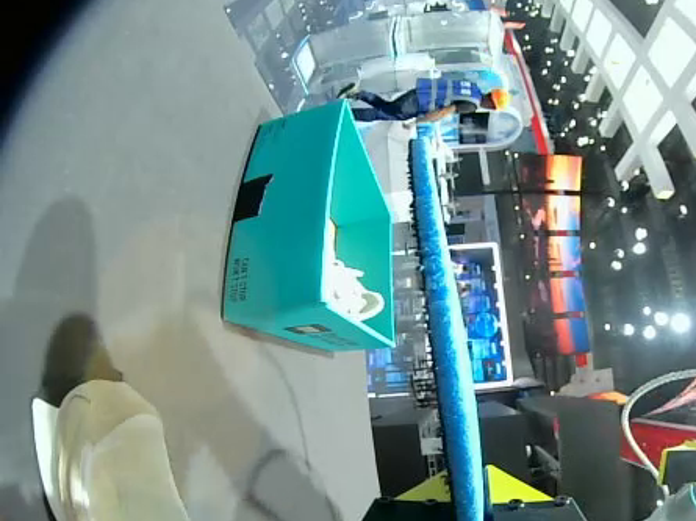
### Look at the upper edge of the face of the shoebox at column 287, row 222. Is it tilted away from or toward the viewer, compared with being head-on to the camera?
away

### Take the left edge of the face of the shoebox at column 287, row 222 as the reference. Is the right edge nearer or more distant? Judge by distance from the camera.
nearer

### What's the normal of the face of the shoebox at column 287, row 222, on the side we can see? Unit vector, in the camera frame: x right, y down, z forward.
(-0.34, -0.34, -0.88)

